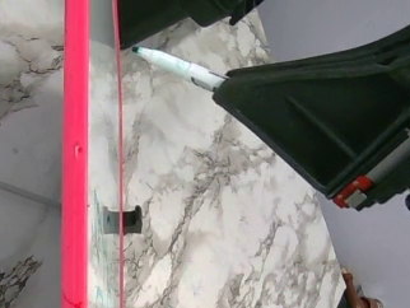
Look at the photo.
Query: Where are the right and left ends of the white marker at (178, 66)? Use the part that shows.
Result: (223, 85) and (132, 48)
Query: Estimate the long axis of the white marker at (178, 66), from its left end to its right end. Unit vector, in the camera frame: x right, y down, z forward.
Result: [0.91, 0.41, -0.06]
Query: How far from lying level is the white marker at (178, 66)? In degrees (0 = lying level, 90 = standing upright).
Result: 44 deg
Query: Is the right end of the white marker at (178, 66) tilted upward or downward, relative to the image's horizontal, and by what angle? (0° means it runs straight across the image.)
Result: downward by 22 deg
